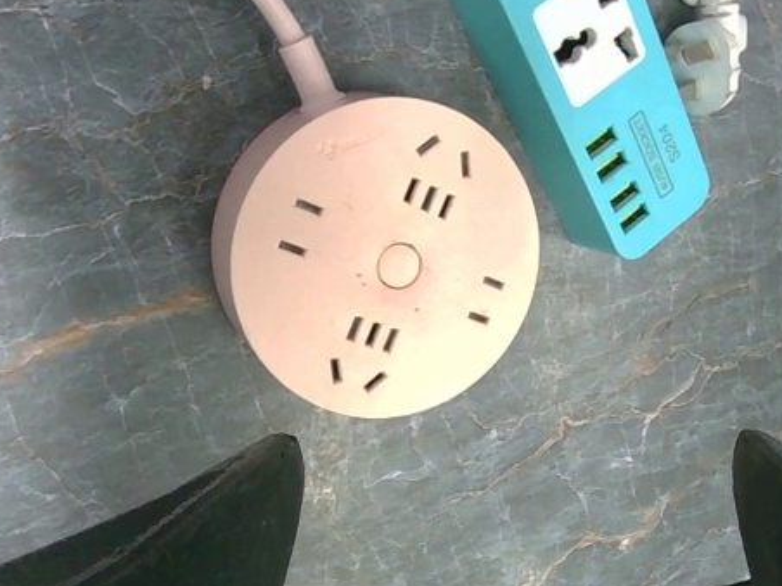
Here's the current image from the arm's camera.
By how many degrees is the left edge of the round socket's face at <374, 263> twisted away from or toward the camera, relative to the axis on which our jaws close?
30° toward

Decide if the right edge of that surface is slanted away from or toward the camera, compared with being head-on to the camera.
away

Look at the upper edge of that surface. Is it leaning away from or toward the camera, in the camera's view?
toward

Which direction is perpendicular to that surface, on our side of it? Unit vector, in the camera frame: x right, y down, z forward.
(0.35, 0.24, -0.90)

